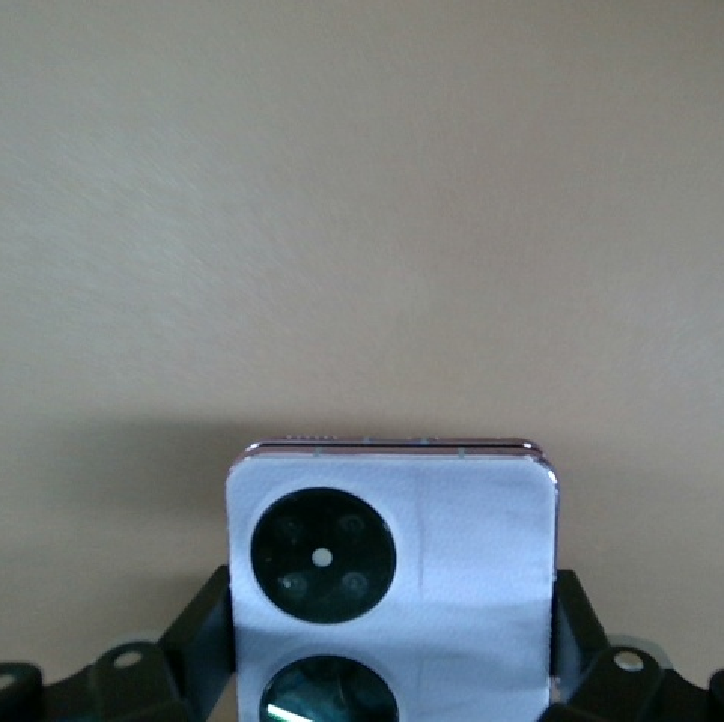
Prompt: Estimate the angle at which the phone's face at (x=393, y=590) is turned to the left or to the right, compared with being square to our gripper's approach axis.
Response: 3° to the right

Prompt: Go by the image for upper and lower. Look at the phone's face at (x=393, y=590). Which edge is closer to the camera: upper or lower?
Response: The upper edge

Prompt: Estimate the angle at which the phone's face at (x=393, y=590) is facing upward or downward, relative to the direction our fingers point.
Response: 1° downward

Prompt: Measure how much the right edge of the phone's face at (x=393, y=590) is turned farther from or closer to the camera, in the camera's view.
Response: 0°

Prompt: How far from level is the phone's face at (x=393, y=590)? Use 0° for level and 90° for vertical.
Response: 12°

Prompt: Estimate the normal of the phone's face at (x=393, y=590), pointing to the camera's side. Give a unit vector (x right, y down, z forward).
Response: x=-0.06, y=0.10, z=-0.99

